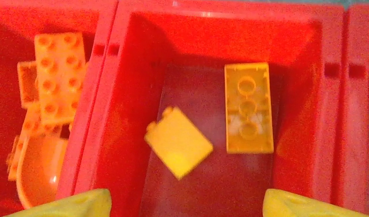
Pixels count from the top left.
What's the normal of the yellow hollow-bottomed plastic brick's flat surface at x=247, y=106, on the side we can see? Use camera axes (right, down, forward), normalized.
[-0.22, -0.21, -0.95]

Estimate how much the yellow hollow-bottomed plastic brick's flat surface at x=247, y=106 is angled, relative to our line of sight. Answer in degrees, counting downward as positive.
-13

